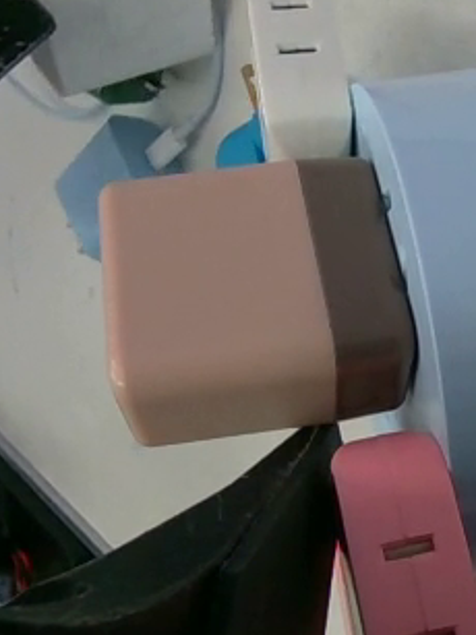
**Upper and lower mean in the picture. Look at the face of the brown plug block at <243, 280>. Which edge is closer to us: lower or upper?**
lower

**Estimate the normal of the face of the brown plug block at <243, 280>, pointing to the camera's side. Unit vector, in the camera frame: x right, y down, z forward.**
x=-0.14, y=-0.47, z=-0.87

